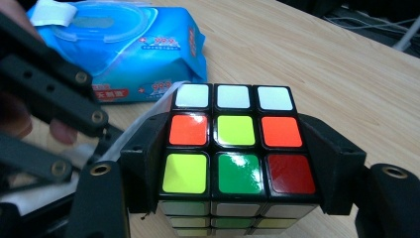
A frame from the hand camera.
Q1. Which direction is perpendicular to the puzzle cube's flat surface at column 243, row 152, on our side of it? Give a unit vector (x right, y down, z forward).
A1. x=0.02, y=-0.60, z=-0.80

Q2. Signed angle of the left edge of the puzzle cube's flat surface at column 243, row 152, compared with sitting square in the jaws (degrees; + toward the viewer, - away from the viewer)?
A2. 1

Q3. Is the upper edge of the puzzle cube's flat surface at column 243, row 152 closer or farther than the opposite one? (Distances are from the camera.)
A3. farther

